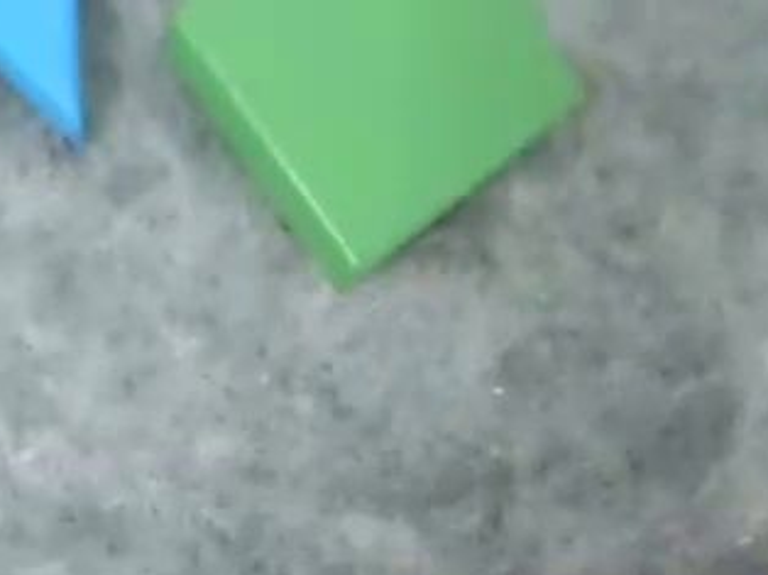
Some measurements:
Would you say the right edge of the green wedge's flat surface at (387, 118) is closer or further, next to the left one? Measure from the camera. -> further
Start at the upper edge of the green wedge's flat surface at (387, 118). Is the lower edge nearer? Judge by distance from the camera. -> yep
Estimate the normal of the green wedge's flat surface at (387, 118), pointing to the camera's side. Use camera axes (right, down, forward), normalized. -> x=0.28, y=-0.18, z=-0.94
